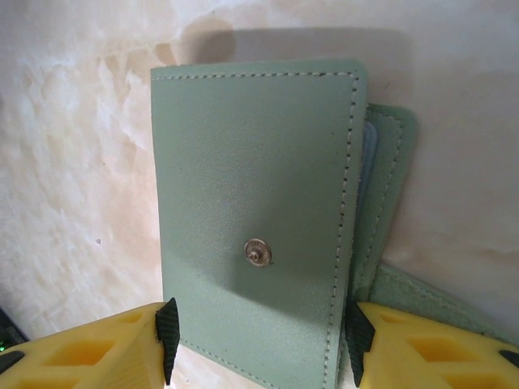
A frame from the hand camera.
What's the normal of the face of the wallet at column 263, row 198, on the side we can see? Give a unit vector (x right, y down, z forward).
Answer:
[-0.51, 0.26, -0.82]
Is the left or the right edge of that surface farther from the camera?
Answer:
left
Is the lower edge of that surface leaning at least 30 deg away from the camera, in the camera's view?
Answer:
nope
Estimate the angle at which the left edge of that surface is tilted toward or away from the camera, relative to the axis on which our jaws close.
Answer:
31 deg away
